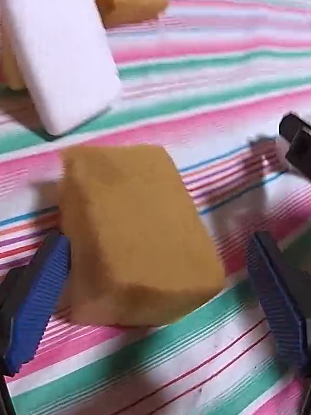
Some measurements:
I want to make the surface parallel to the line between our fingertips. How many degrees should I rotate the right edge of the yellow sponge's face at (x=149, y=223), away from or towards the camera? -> turn it 12° towards the camera
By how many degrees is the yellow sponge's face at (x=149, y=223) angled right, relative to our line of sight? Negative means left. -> 15
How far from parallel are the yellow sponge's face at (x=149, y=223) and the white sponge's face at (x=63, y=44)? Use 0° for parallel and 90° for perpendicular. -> 57°
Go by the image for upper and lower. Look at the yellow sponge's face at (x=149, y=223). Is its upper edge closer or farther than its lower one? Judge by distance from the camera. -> farther
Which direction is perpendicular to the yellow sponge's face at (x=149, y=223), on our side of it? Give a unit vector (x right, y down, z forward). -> [0.22, -0.60, -0.77]
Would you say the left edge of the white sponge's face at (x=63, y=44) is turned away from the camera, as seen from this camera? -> nope
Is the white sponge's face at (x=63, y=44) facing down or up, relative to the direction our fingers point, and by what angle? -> 8° up
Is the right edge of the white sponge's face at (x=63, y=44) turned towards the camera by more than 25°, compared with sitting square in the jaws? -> nope
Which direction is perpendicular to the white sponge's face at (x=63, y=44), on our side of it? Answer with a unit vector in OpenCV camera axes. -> [0.69, 0.22, -0.69]
